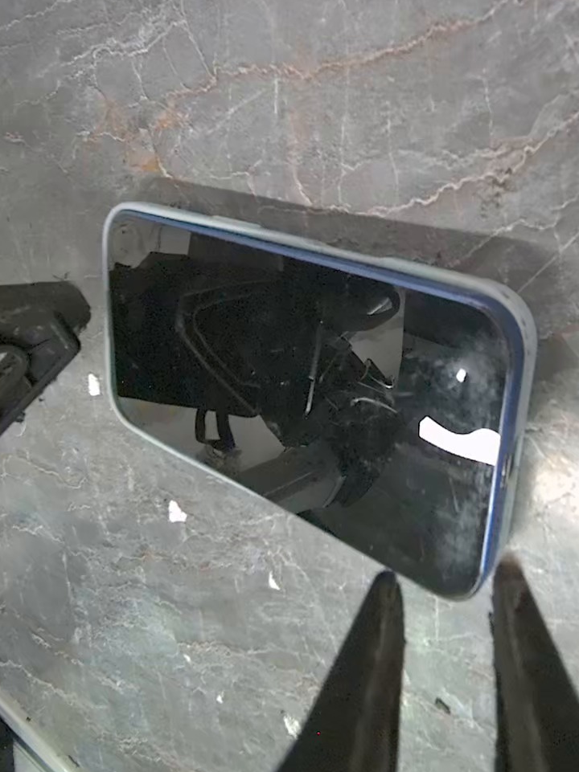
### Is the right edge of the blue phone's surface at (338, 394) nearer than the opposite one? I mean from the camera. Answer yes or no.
yes

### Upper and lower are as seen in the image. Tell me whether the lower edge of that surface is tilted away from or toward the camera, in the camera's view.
away from the camera

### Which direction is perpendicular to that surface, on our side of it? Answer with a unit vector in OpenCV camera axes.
[-0.67, 0.29, -0.68]

